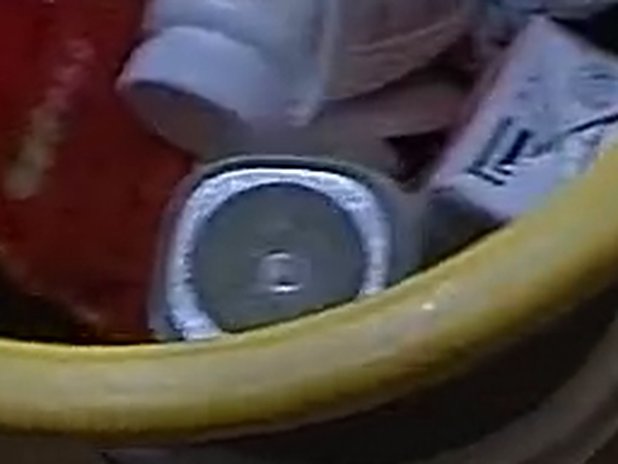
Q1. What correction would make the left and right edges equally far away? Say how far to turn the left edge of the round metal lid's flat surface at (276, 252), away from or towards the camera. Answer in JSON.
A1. {"turn": "towards", "degrees": 15}

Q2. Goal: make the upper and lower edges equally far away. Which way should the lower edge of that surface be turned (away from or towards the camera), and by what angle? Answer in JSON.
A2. {"turn": "away", "degrees": 20}

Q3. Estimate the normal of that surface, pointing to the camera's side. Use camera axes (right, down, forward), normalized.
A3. (-0.22, -0.34, -0.91)

